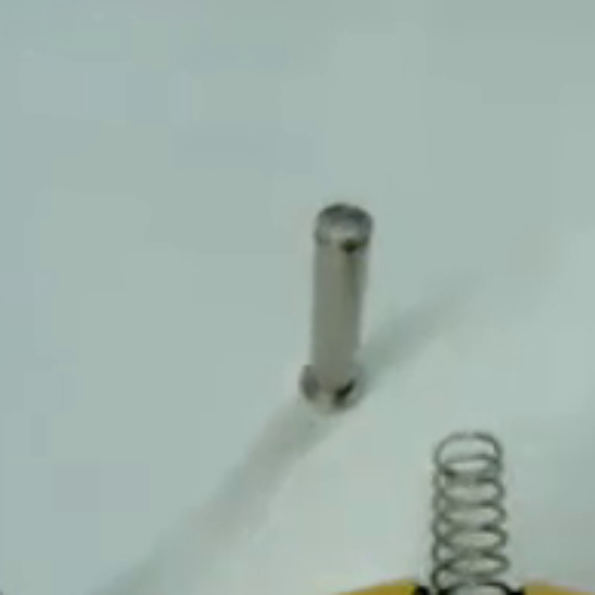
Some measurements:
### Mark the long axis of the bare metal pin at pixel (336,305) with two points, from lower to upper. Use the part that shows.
(330,407) and (344,204)

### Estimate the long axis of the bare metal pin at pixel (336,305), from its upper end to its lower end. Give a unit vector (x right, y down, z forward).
(0.00, 0.68, 0.74)

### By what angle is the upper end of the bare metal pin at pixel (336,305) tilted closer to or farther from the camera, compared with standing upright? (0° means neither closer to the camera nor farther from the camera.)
Farther from the camera by 1°.

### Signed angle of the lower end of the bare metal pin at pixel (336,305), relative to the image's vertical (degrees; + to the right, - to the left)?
-4

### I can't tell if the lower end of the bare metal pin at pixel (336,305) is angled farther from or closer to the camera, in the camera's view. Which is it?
Farther from the camera.

